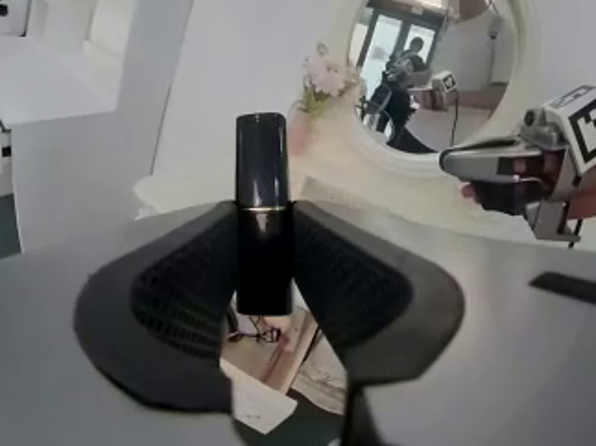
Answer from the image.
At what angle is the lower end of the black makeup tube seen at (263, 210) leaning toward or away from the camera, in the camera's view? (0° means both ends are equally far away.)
Away from the camera by 4 degrees
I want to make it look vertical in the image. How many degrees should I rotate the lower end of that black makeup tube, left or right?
Turn it left by 2 degrees
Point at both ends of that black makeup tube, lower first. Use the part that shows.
(268, 315) and (260, 113)
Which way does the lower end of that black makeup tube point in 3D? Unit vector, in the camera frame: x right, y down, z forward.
[0.06, 0.99, 0.11]
